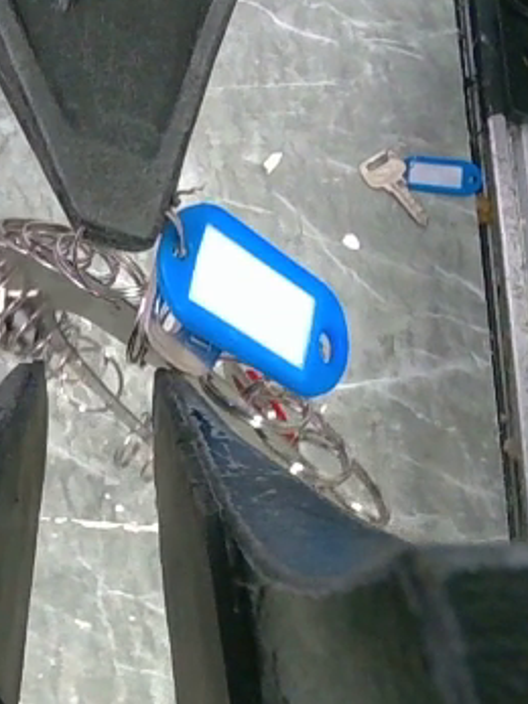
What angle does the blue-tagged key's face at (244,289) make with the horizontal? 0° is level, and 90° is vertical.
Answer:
47 degrees
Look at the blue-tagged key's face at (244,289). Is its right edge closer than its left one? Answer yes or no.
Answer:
no
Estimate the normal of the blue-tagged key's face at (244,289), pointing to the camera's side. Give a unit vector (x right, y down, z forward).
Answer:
[0.75, -0.03, -0.66]
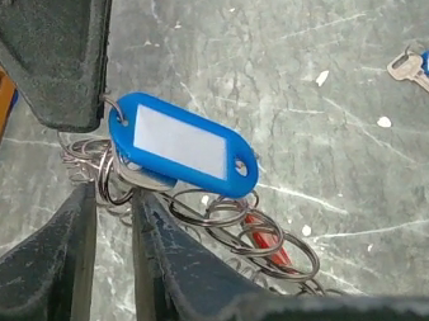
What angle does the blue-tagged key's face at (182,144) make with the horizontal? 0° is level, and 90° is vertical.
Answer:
54 degrees
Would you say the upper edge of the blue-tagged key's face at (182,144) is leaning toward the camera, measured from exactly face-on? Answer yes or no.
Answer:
no
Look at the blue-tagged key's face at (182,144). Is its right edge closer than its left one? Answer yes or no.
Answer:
no
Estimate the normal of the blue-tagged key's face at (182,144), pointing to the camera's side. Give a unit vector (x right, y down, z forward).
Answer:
[0.52, -0.36, -0.77]
